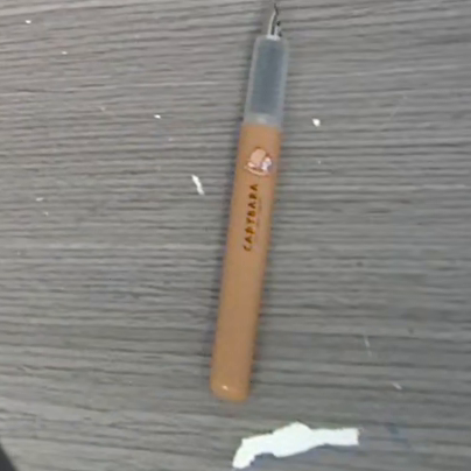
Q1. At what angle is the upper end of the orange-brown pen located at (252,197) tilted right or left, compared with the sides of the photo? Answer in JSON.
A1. {"direction": "right", "degrees": 7}

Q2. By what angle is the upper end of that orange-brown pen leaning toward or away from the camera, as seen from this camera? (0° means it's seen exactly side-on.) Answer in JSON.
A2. {"direction": "away", "degrees": 17}

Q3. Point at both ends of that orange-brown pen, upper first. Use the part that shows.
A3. (275,7) and (227,400)

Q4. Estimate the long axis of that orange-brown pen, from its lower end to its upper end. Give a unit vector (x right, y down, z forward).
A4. (0.18, -0.95, 0.24)

